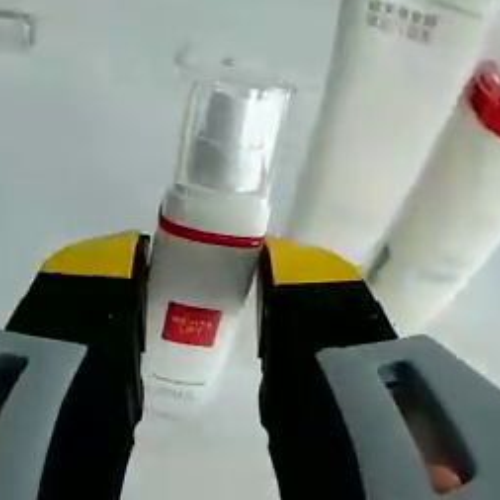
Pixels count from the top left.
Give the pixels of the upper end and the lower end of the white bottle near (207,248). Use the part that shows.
(241,77) and (168,413)
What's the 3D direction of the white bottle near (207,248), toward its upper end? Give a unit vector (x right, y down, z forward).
[0.20, -0.86, -0.47]
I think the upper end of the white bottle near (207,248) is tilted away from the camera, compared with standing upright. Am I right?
yes
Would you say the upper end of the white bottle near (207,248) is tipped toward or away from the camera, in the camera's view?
toward the camera
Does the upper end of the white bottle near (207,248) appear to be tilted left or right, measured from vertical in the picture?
right
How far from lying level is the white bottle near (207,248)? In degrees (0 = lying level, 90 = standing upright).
66°
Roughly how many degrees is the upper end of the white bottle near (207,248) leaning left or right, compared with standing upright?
3° left
